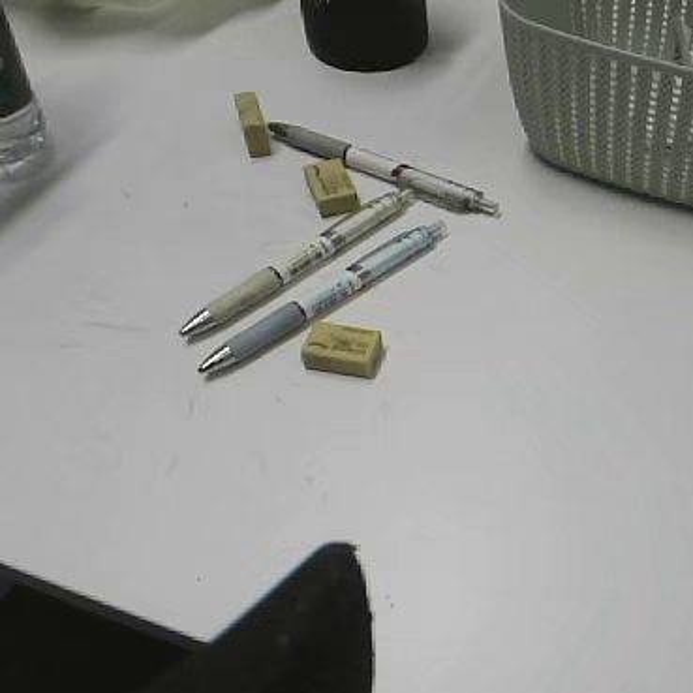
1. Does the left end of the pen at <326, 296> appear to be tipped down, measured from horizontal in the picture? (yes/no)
yes
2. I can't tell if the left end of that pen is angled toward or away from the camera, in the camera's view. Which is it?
toward the camera
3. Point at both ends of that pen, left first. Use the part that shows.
<201, 372> and <444, 224>
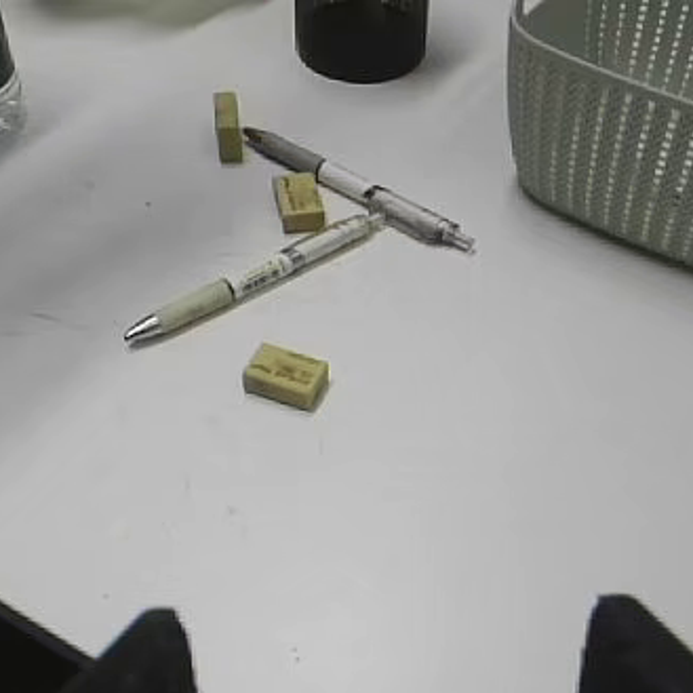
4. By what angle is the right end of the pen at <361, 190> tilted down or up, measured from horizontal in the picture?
27 deg down
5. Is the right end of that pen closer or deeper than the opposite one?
closer
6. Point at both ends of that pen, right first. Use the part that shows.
<473, 248> and <244, 129>
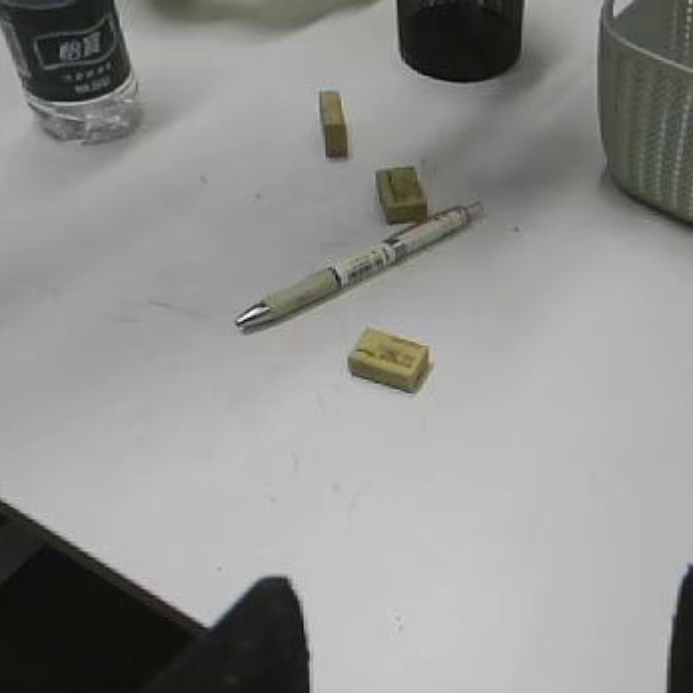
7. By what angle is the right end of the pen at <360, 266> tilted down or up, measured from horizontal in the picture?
26 deg up
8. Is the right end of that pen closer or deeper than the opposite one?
deeper
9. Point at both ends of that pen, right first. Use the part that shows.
<481, 207> and <237, 326>
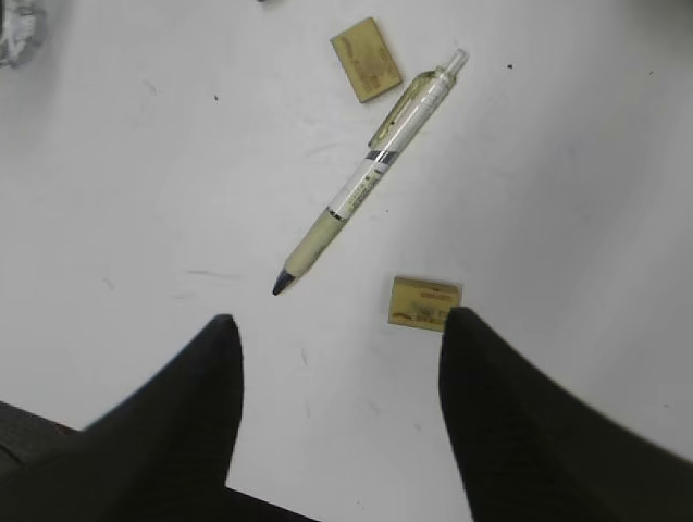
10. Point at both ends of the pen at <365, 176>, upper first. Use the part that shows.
<460, 48> and <276, 296>
